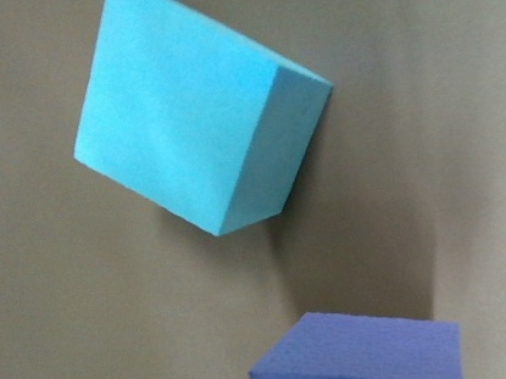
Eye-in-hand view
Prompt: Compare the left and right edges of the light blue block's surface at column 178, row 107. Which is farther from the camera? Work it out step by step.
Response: Normal (right, down, forward): (-0.43, 0.12, -0.90)
Result: Left.

